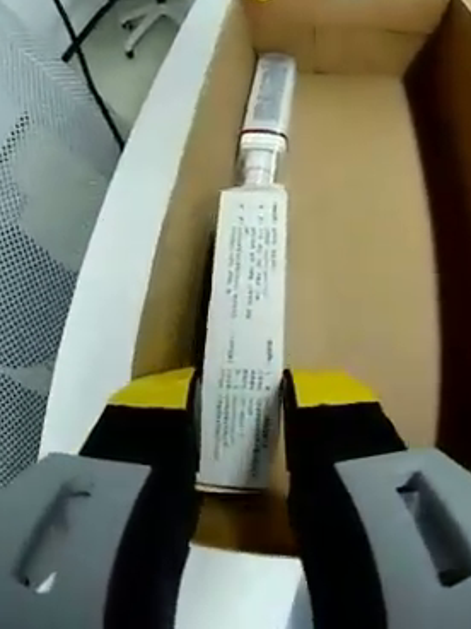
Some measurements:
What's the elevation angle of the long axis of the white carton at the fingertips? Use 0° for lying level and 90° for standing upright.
1°.
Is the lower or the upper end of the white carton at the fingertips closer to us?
Lower.
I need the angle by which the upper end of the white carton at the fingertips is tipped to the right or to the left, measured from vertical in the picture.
4° right.
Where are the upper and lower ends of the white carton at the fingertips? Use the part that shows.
(257, 185) and (233, 490)
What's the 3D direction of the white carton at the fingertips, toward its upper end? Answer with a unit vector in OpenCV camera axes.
x=0.08, y=-0.97, z=0.22
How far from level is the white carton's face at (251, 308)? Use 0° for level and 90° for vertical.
4°.
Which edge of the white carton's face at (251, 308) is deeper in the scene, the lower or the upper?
Upper.
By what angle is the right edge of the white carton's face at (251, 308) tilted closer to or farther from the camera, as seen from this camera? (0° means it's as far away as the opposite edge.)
3° closer.
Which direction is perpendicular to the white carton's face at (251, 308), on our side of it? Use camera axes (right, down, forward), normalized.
x=-0.09, y=-0.22, z=-0.97
